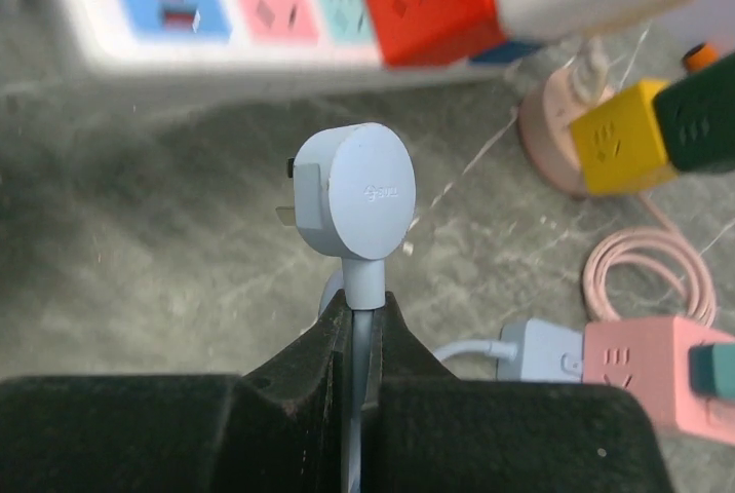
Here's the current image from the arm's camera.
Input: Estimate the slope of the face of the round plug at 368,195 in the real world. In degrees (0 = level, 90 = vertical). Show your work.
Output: Normal (right, down, forward): (0.69, 0.02, -0.73)
Up: (0.38, -0.26, -0.89)
Result: 26 degrees
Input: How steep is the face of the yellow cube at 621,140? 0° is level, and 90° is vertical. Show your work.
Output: Normal (right, down, forward): (-0.89, 0.11, -0.44)
Up: (0.38, -0.26, -0.89)
Result: 89 degrees
